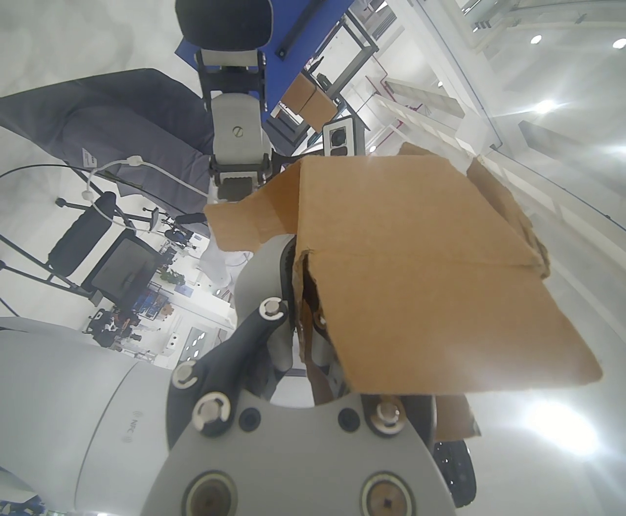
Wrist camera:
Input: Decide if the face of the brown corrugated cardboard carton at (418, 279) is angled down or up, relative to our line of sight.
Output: up
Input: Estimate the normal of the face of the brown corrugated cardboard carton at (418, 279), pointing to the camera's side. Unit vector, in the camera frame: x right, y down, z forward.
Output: x=0.04, y=-0.56, z=-0.83
